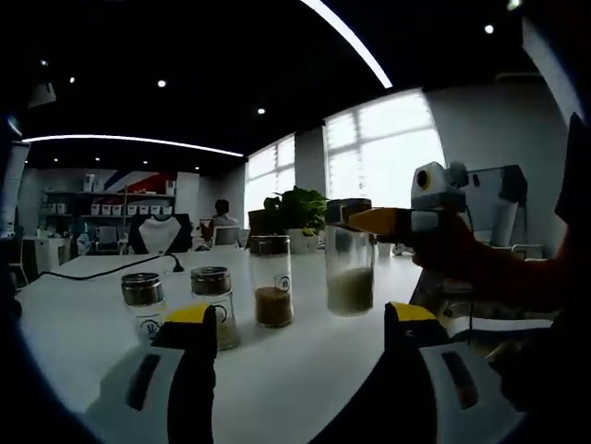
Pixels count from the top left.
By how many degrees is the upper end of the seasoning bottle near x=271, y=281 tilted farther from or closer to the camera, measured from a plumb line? 0°
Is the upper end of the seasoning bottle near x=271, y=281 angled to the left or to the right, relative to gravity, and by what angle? To the left by 2°
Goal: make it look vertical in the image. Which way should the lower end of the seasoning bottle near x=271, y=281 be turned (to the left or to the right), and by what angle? Turn it to the left by 5°
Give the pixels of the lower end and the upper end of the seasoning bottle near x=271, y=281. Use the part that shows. x=276, y=326 and x=268, y=235
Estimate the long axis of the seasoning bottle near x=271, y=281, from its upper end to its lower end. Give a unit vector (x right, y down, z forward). (0.06, 1.00, -0.04)
